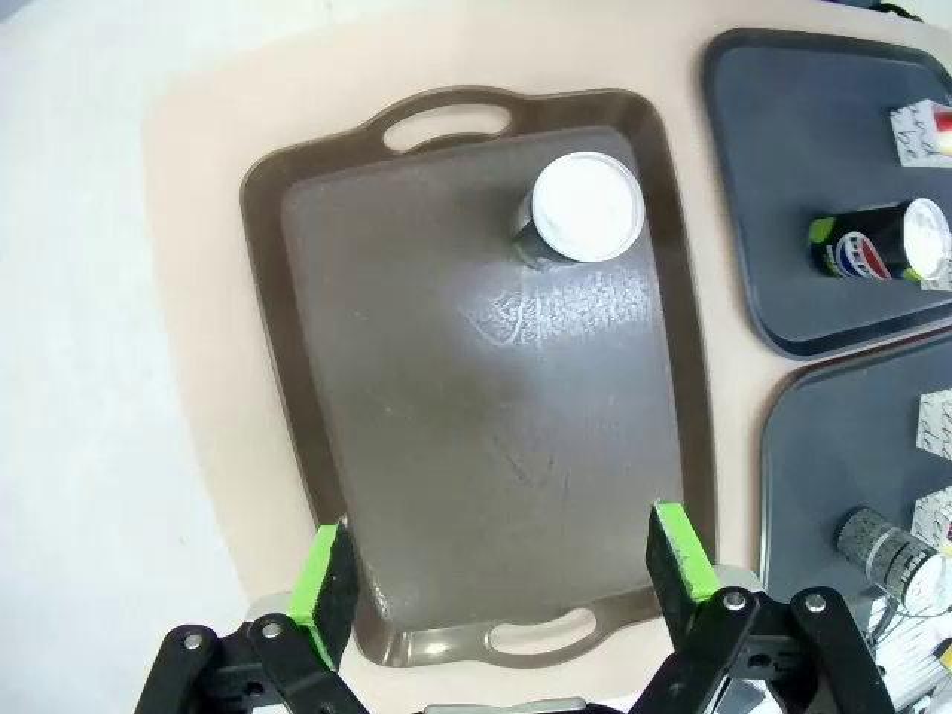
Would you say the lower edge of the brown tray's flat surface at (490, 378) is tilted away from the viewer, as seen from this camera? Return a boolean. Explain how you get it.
Normal (right, down, forward): x=0.03, y=0.13, z=-0.99
Result: true
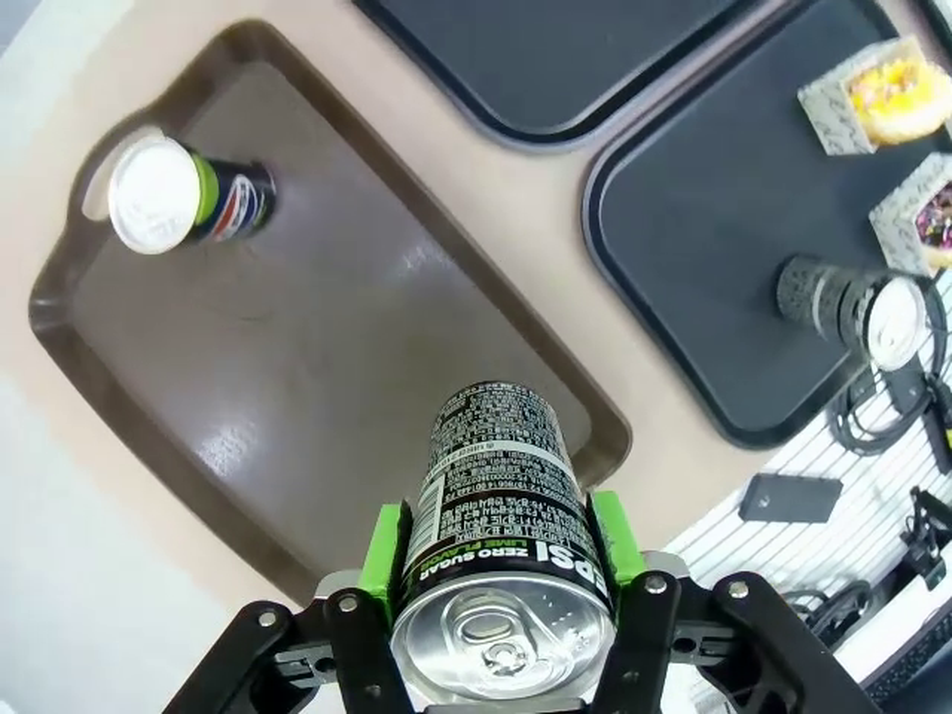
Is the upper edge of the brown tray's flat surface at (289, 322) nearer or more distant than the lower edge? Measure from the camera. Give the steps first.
Normal (right, down, forward): x=0.03, y=0.29, z=-0.96
Result: nearer
